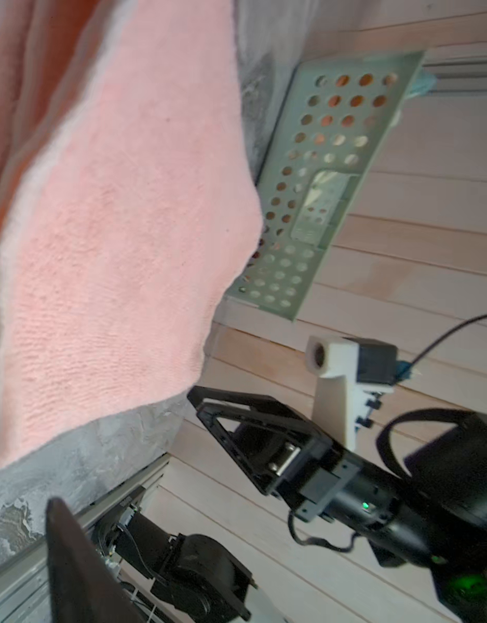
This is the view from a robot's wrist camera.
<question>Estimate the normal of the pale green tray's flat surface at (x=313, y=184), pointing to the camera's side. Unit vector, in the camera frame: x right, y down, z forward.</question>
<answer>x=-0.35, y=0.37, z=-0.86</answer>
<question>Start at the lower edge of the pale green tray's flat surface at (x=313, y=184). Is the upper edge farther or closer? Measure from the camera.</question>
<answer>Closer</answer>
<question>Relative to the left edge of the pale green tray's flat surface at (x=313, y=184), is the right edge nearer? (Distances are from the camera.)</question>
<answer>Yes</answer>
